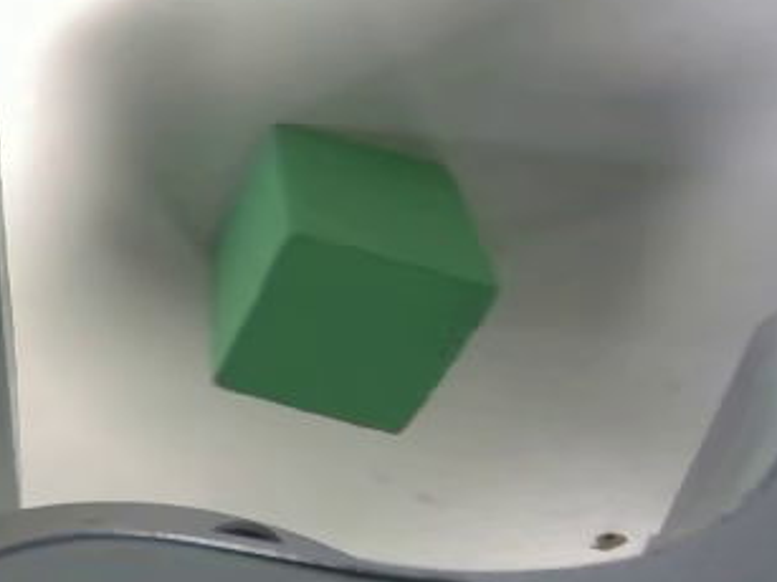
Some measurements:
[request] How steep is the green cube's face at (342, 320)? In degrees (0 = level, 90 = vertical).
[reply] 2 degrees
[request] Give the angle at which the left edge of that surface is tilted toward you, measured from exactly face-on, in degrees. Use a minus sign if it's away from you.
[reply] 8
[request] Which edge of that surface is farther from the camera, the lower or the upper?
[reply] Lower
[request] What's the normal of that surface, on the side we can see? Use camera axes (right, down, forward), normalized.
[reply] x=0.15, y=0.60, z=-0.79
